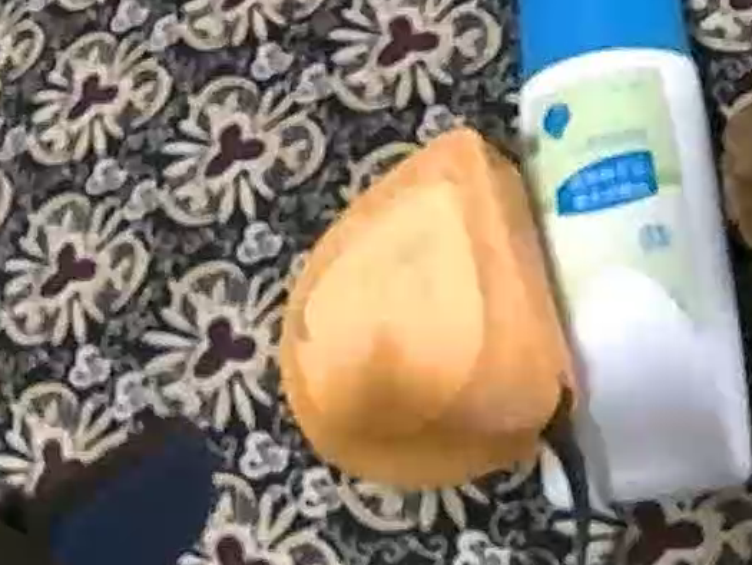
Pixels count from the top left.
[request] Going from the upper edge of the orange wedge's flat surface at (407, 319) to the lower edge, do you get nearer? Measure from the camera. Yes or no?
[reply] Yes.
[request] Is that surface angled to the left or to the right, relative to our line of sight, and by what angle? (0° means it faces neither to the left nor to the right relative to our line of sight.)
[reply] 30 degrees left.
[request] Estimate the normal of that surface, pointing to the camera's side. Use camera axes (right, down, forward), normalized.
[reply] (-0.50, -0.29, -0.81)
